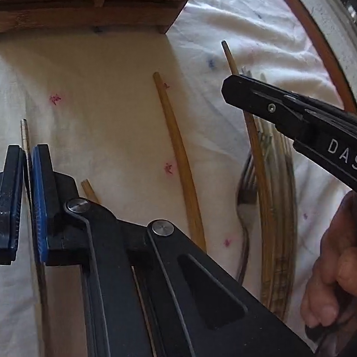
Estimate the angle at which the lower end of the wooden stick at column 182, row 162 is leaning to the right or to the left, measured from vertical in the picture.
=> 14 deg to the right
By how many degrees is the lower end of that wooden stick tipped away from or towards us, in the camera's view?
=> 8 deg towards us
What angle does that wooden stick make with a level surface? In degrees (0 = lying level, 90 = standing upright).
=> 0 deg
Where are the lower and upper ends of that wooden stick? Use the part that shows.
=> column 199, row 254 and column 155, row 72
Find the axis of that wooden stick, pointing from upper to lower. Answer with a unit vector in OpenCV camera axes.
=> (0.26, 0.96, -0.07)
